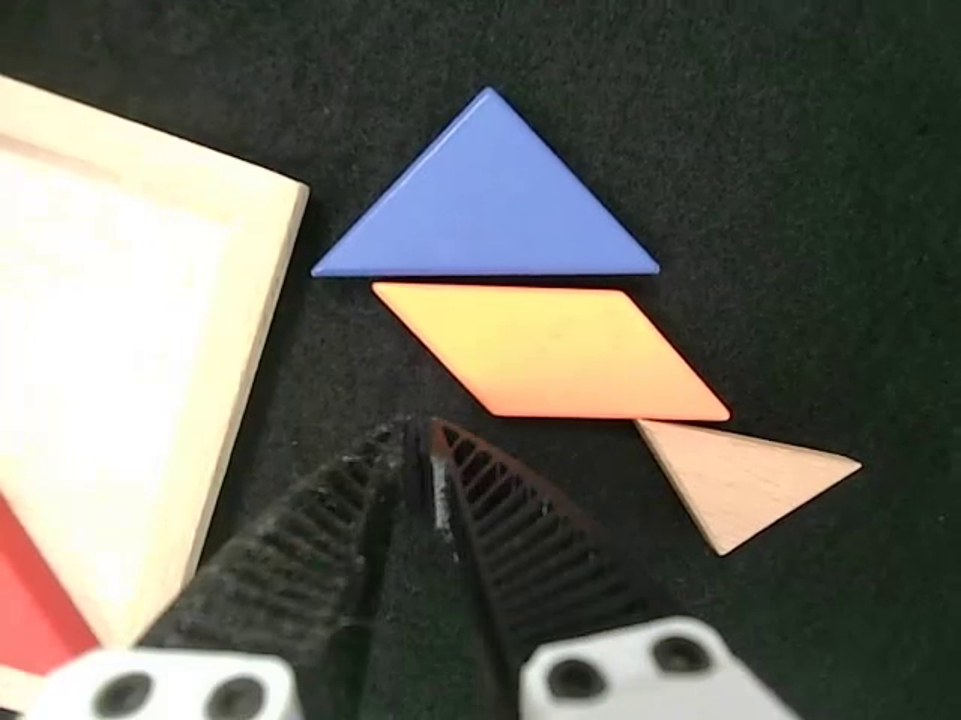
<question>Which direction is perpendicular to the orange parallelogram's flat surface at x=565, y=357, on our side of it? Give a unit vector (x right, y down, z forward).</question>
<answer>x=0.07, y=0.18, z=-0.98</answer>
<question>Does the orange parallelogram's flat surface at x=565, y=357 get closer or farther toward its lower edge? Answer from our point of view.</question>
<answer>Farther.</answer>
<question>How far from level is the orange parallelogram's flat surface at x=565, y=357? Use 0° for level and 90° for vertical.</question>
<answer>0 degrees.</answer>
